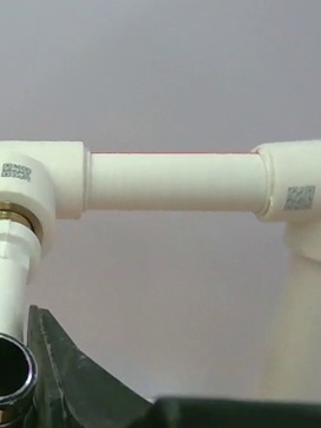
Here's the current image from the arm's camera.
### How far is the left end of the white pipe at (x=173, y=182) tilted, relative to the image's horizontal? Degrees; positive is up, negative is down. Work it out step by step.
Ends: left (x=87, y=179); right (x=268, y=185)
Result: 2

